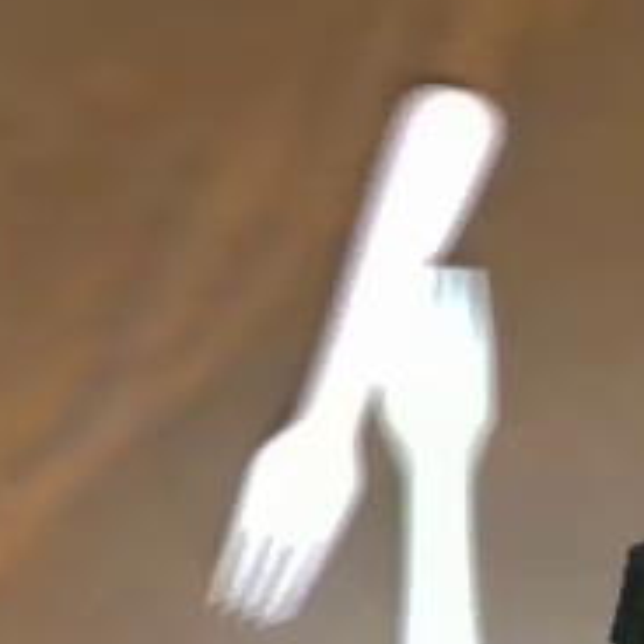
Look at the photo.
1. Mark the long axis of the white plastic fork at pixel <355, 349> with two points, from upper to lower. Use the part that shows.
<460, 87> and <245, 620>
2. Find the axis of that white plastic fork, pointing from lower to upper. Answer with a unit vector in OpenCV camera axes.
[0.38, -0.92, -0.08]
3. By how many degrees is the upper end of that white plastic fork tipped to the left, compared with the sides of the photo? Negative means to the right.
-22
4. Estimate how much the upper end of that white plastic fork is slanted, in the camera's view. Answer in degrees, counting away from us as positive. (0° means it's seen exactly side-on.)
-5
